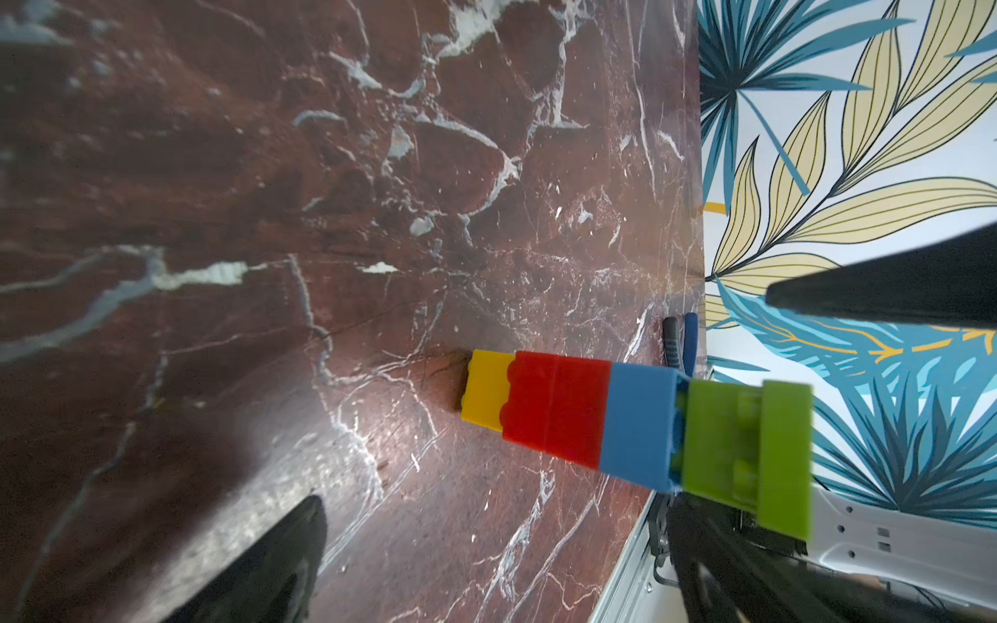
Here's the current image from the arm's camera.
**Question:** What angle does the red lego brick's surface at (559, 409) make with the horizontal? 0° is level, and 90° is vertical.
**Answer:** 86 degrees.

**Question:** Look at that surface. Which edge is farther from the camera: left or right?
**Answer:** The left edge.

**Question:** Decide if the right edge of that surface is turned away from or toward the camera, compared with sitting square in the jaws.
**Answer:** Toward the camera.

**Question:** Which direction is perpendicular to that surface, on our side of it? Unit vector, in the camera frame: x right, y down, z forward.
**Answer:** [-0.68, -0.25, -0.69]

